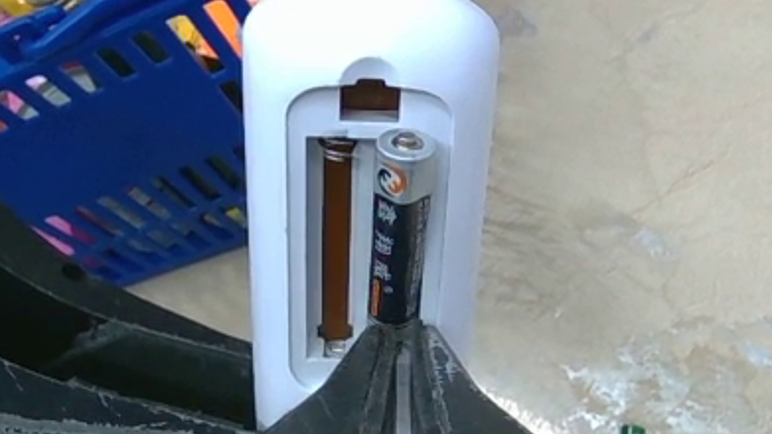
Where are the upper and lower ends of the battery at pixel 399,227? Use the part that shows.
407,129 and 391,324
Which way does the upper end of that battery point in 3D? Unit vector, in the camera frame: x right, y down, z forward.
x=0.07, y=-0.89, z=-0.44
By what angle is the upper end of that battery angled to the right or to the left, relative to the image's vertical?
Right by 5 degrees.
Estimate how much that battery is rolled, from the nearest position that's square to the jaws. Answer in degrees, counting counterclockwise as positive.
-5
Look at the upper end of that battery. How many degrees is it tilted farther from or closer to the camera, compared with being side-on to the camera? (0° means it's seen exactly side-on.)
Closer by 27 degrees.
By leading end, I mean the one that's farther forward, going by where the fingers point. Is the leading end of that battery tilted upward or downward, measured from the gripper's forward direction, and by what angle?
Up by 68 degrees.
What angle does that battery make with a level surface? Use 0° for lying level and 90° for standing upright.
50 degrees.
